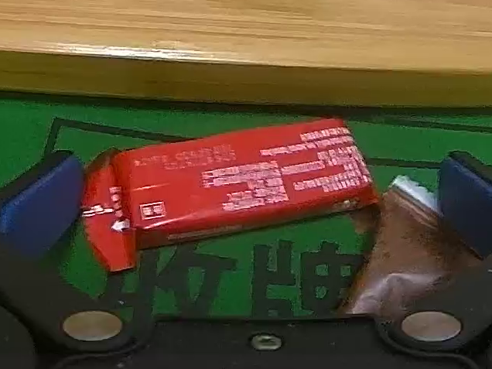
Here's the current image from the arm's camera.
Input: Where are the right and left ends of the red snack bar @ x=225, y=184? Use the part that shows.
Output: x=368, y=155 and x=81, y=207
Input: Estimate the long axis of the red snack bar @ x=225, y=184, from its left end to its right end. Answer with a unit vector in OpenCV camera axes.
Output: [0.97, -0.19, 0.16]
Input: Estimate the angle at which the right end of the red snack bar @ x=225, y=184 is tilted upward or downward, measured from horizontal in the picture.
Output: 10° upward.
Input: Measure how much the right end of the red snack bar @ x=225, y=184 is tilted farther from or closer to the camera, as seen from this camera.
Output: 8° farther from the camera.
